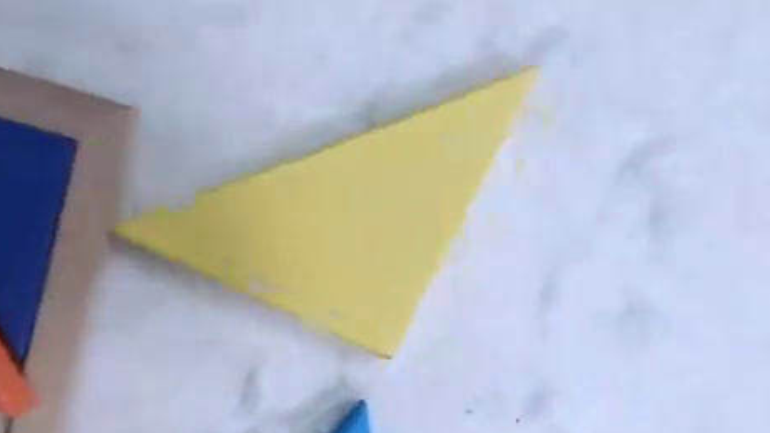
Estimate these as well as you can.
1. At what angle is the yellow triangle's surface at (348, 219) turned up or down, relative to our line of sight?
2 degrees up.
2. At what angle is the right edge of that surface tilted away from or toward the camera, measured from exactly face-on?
4 degrees away.
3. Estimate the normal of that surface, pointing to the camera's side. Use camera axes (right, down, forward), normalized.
[0.11, -0.03, -0.99]
